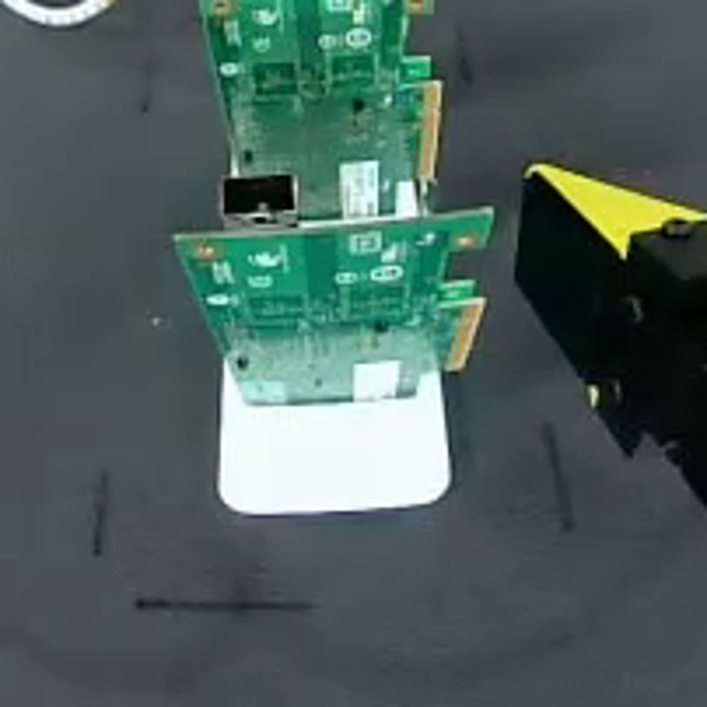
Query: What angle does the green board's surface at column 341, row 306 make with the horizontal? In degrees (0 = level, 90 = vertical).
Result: 90°
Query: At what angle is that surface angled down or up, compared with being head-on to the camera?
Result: down by 65°
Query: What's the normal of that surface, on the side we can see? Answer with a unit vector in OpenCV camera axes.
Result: (0.06, 0.93, -0.36)
